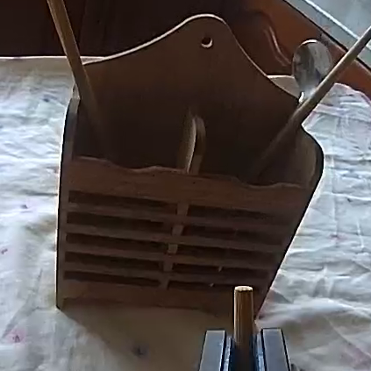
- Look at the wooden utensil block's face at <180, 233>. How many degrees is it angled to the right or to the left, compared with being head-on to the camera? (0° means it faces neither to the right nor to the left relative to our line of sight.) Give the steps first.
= Normal (right, down, forward): [0.09, 0.60, -0.80]
Result: Right by 7°
